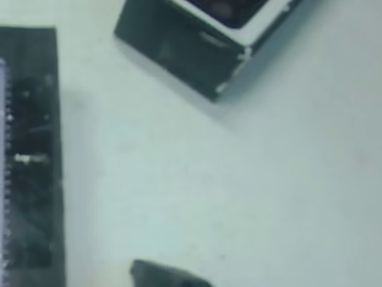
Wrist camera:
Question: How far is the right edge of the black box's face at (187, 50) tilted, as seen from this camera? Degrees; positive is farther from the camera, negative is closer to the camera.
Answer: -30

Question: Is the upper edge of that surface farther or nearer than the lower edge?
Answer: Nearer

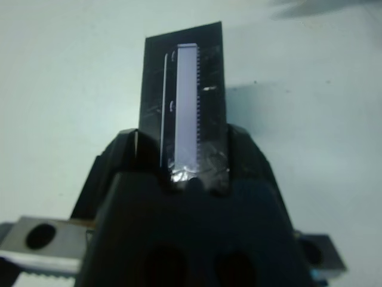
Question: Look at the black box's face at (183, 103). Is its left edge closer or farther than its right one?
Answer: Farther

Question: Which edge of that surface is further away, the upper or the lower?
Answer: The upper edge

